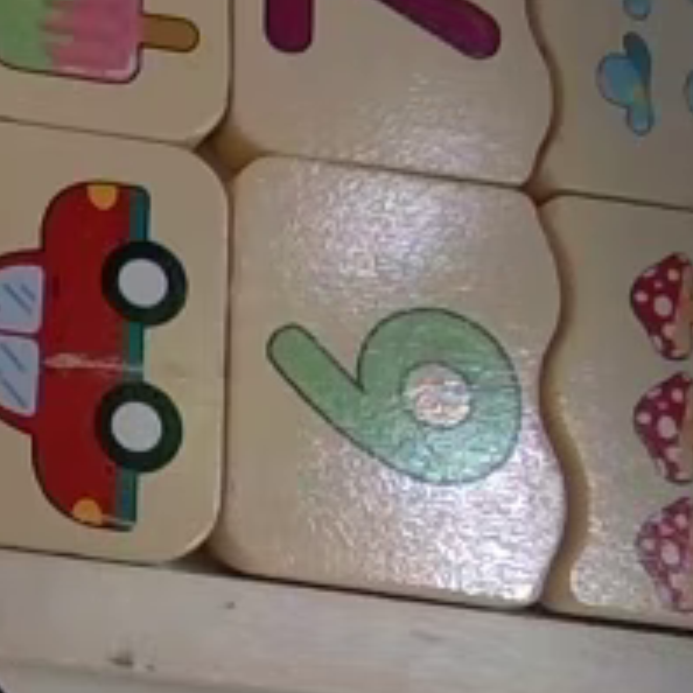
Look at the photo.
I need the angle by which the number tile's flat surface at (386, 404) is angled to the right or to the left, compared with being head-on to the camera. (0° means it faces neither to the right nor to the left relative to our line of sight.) 33° right.
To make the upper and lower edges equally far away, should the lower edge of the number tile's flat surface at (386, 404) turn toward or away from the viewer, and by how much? Turn it 16° away from the viewer.
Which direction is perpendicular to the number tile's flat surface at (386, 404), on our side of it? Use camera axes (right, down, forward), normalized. (0.50, -0.28, -0.82)
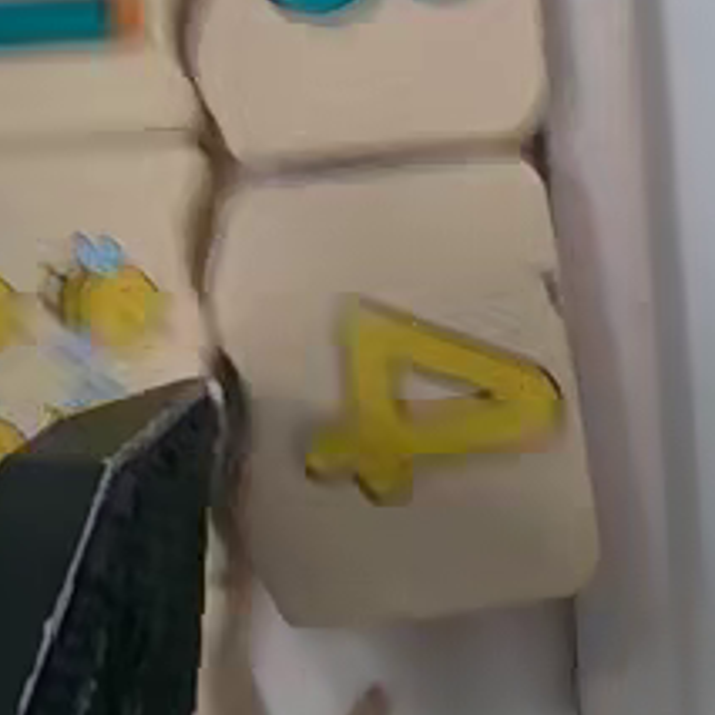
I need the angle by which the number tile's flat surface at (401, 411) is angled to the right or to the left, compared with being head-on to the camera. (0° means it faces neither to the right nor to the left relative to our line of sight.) 1° left.
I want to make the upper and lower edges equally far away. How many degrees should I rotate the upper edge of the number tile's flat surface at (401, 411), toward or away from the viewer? Turn it 3° away from the viewer.
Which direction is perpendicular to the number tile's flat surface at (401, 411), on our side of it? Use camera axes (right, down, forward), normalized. (-0.05, 0.01, -1.00)
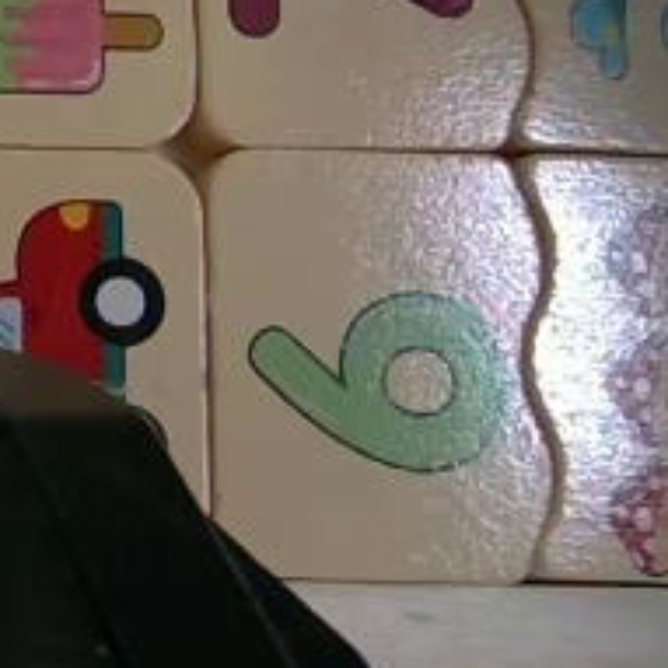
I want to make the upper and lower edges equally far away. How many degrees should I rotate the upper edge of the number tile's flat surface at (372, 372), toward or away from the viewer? Turn it 2° toward the viewer.
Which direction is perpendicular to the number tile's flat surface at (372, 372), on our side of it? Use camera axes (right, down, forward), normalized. (0.48, -0.05, -0.88)
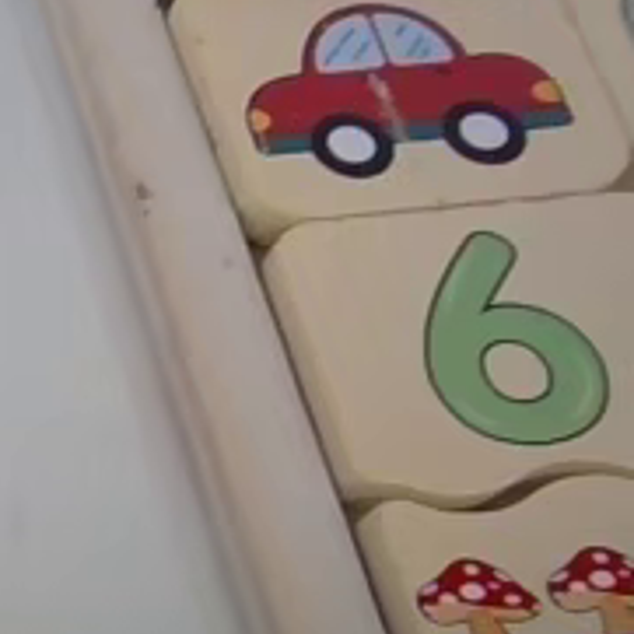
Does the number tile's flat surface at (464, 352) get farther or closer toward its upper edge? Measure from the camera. Farther.
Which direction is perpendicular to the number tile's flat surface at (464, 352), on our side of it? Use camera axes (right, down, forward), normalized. (0.43, -0.54, -0.73)
